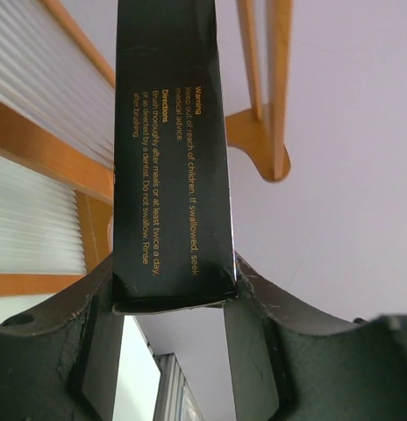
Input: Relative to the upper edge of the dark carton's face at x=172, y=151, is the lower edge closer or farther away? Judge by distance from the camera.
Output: closer
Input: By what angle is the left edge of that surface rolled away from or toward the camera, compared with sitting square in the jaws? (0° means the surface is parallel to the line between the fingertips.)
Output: 3° away from the camera
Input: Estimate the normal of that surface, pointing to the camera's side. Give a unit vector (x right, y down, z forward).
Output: (0.01, -0.27, -0.96)
